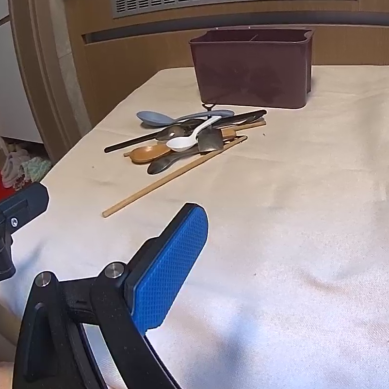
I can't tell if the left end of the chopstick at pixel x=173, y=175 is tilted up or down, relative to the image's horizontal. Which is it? Down
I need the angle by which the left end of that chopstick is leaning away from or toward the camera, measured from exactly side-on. 12° toward
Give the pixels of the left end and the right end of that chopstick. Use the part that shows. x=102, y=215 and x=246, y=136
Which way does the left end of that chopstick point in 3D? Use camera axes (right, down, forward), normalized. [-0.84, 0.50, -0.22]
